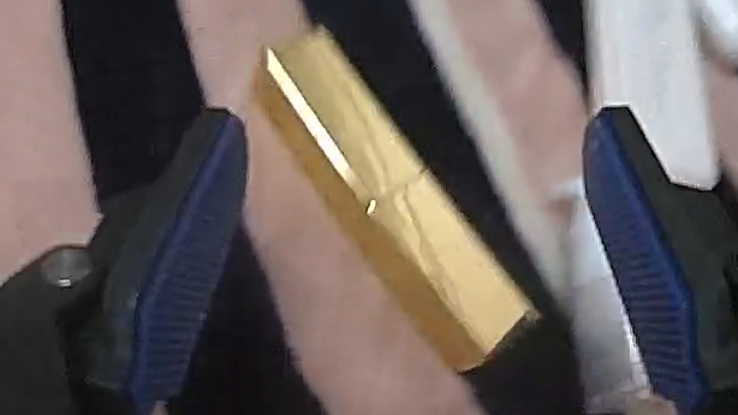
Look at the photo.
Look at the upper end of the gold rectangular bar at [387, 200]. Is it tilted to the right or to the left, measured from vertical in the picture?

Left

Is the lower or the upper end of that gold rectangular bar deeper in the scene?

Upper

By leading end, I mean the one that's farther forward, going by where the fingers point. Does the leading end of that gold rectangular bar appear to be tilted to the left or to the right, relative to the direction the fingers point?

Left

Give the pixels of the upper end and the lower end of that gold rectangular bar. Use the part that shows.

[277, 46] and [502, 349]

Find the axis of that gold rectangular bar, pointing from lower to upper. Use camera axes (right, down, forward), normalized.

x=-0.57, y=-0.81, z=0.15

